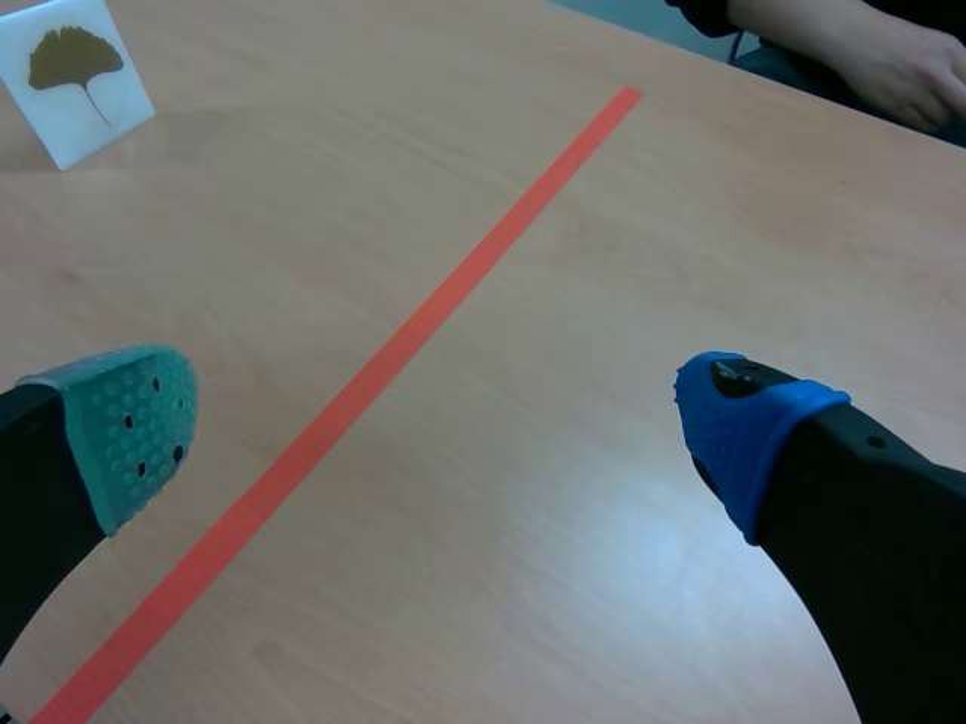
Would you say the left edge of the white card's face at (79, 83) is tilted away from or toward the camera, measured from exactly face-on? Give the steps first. Normal (right, down, forward): (0.84, 0.48, -0.26)
Result: toward the camera
